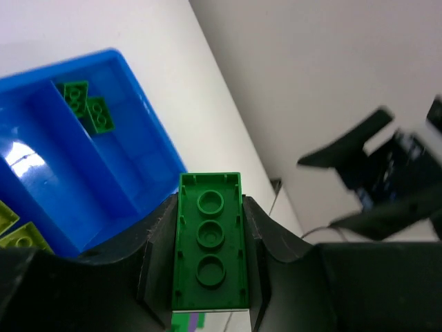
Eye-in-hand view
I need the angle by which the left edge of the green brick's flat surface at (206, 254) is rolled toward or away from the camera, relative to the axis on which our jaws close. Away from the camera by 2 deg
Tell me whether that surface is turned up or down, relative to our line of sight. Up
